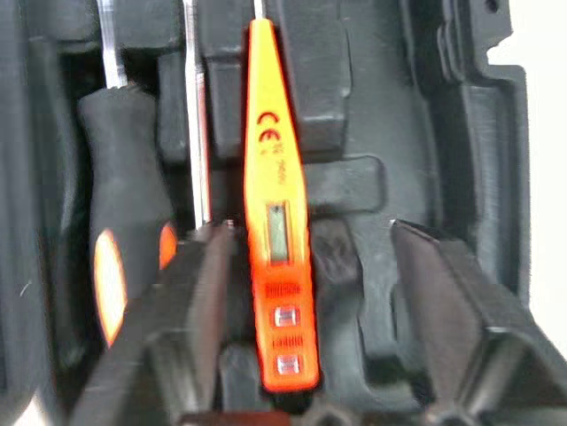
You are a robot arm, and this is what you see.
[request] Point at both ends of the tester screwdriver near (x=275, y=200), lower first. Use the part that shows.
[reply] (x=288, y=391) and (x=261, y=0)
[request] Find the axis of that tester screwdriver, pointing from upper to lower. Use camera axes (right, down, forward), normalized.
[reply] (0.07, 1.00, -0.01)
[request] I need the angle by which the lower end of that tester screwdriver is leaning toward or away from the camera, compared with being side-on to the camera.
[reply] 4° toward
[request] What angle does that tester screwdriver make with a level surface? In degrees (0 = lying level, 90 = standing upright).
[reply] 1°
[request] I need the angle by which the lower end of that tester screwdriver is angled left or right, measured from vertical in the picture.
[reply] 4° right
